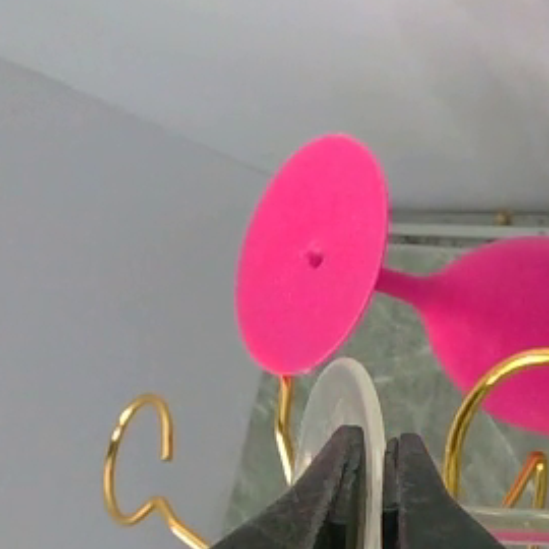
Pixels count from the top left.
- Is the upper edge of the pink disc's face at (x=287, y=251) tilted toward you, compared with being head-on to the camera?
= no
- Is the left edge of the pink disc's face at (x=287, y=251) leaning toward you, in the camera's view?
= no
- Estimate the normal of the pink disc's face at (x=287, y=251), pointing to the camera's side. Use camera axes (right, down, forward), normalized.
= [-0.80, -0.28, -0.54]
